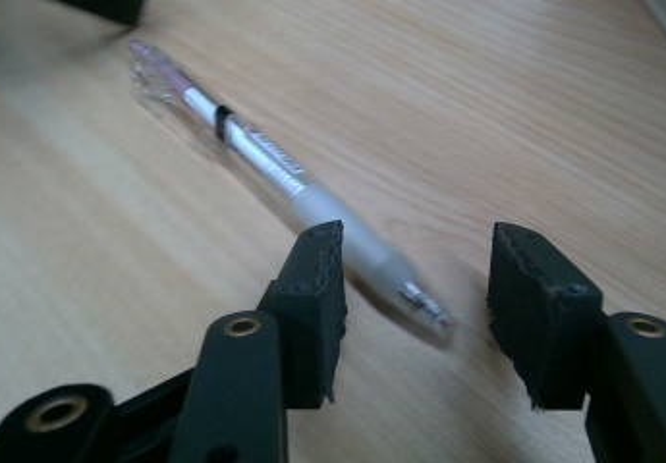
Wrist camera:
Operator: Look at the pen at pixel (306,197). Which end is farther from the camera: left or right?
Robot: left
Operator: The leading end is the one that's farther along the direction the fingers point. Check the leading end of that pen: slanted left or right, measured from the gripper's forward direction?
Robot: left
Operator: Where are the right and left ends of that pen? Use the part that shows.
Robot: (453,327) and (132,41)
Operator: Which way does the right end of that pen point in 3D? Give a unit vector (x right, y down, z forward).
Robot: (0.67, 0.62, -0.41)
